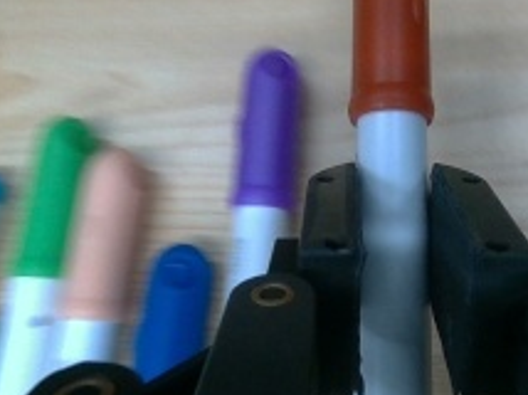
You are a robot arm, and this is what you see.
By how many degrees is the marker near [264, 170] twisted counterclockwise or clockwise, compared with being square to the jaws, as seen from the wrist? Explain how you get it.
Ends: upper [281, 50]; lower [248, 289]
Axis, lower to upper (right, down, forward): [0.13, -0.97, 0.19]
Fingers: [0.13, -0.33, 0.94]
Result: clockwise by 6 degrees
